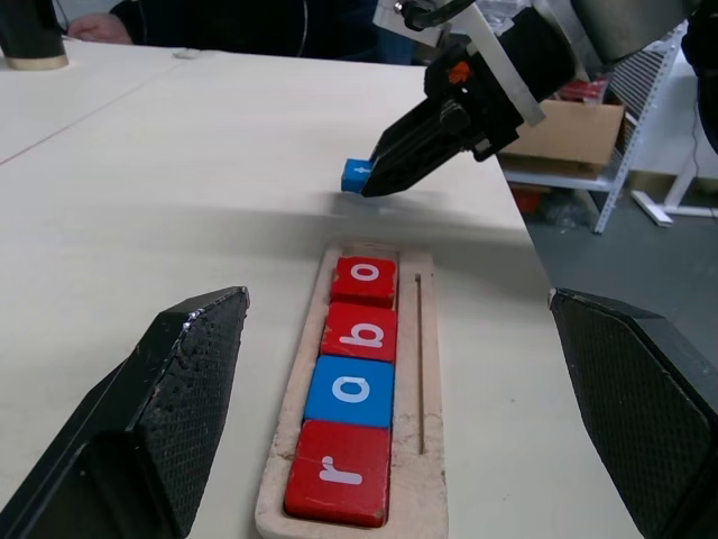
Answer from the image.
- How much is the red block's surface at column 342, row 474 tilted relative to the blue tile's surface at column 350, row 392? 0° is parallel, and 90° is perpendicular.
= 1 deg
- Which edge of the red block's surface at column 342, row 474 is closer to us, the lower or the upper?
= lower
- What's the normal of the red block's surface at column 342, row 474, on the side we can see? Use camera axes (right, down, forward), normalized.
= [0.08, -0.80, -0.60]
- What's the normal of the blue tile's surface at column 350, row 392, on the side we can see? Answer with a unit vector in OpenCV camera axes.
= [0.07, -0.81, -0.58]
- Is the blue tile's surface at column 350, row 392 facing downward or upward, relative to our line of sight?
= up
